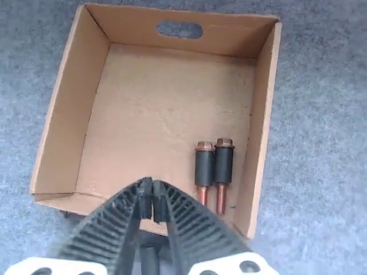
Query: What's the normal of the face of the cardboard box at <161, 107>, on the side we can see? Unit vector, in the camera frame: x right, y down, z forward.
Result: [-0.11, -0.18, -0.98]
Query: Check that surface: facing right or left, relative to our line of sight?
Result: left
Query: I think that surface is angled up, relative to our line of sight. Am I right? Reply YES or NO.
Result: YES
